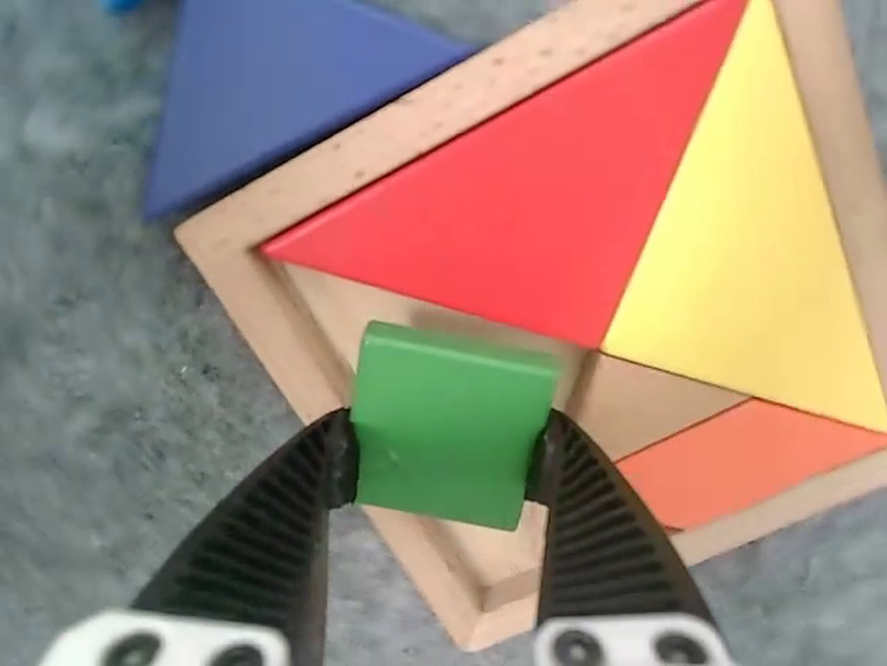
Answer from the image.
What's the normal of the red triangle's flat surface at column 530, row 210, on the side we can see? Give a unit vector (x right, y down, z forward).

x=0.05, y=0.37, z=-0.93

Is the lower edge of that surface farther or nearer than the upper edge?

Farther

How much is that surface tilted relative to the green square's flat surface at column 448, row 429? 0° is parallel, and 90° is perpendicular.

6 degrees

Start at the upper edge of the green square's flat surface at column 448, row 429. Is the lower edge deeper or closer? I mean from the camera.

Deeper

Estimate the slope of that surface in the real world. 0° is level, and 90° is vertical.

7 degrees

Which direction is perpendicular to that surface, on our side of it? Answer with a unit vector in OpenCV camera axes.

x=-0.06, y=0.37, z=-0.93

